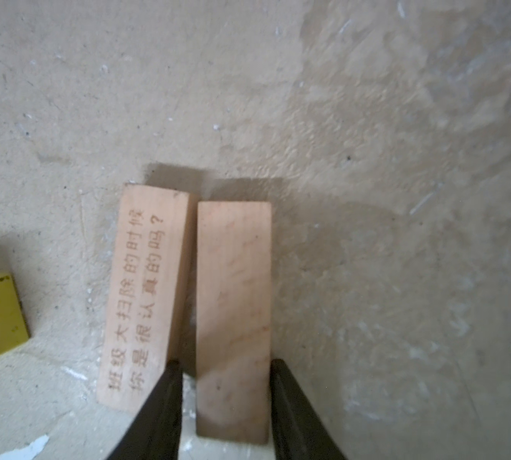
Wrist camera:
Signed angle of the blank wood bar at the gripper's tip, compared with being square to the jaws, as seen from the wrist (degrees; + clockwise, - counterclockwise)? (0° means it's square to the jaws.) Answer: -1
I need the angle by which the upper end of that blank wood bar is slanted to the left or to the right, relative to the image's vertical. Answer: 1° left
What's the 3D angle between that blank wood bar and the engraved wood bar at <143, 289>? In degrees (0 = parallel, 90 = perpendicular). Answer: 12°
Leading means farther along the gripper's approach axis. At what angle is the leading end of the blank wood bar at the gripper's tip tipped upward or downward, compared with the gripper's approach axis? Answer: 64° up
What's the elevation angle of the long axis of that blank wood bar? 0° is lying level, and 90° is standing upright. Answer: 0°
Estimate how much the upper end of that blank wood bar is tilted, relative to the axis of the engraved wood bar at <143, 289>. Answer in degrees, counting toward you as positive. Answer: -1
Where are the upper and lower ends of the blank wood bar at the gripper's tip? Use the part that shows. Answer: <230, 200> and <234, 445>
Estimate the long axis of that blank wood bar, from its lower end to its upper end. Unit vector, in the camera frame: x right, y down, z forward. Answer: (-0.02, -1.00, -0.02)
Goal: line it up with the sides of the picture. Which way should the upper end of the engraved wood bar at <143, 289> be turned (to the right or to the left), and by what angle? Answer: Turn it 9° left
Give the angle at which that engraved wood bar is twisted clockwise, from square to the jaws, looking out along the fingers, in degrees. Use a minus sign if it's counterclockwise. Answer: 12
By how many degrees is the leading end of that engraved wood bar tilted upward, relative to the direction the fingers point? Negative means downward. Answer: 66
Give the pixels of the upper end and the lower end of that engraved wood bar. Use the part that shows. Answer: <159, 187> and <124, 412>
